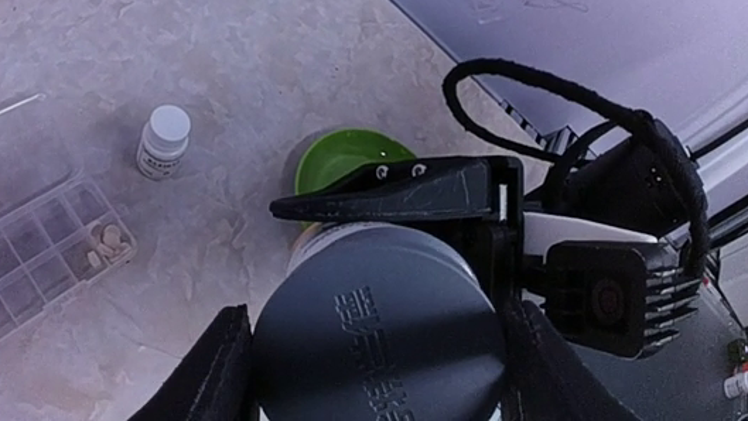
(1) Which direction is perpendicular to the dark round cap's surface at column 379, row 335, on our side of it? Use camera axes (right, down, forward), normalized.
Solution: (-0.02, -0.16, -0.99)
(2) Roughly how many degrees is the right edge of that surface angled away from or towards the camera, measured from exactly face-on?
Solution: 0 degrees
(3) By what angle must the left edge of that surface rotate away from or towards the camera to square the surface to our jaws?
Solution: Turn it 1 degree towards the camera
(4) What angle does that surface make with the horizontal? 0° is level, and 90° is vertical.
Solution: 35 degrees
